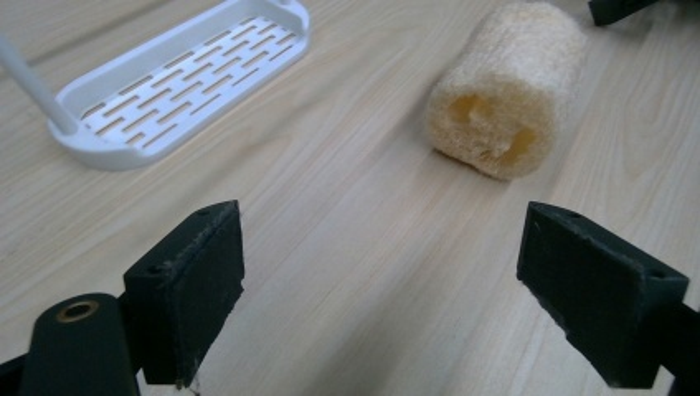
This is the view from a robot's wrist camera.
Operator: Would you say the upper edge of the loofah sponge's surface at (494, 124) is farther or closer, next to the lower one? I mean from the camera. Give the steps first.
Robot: Normal (right, down, forward): [-0.43, 0.76, -0.49]
Result: Closer
